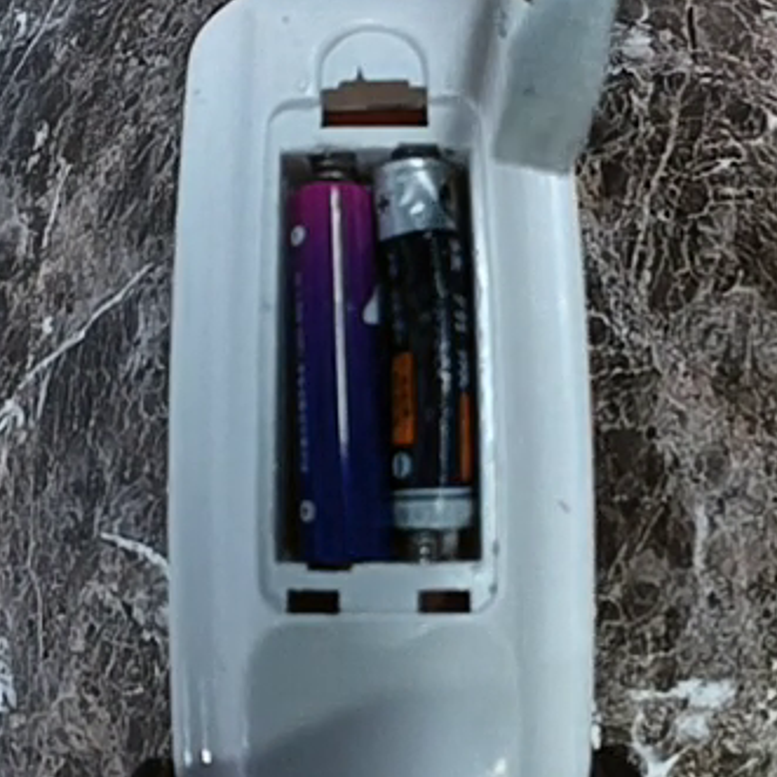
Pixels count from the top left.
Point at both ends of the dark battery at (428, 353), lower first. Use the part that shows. (438, 559) and (414, 146)
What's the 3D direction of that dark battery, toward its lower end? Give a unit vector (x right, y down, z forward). (0.05, 0.99, -0.12)
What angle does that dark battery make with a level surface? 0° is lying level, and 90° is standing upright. 7 degrees
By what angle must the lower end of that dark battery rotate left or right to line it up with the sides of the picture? Turn it left by 3 degrees
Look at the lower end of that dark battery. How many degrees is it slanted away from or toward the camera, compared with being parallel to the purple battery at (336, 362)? 0 degrees
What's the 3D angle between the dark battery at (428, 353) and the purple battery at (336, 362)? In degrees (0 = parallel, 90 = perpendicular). 1 degree
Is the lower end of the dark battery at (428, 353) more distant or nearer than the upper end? Nearer
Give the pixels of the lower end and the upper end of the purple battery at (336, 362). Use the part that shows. (343, 566) and (331, 158)
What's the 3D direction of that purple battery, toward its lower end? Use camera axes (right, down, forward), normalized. (0.04, 0.99, -0.12)
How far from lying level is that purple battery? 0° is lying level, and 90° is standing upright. 6 degrees
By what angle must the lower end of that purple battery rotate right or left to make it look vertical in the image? Turn it left by 2 degrees
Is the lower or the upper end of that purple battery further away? The upper end
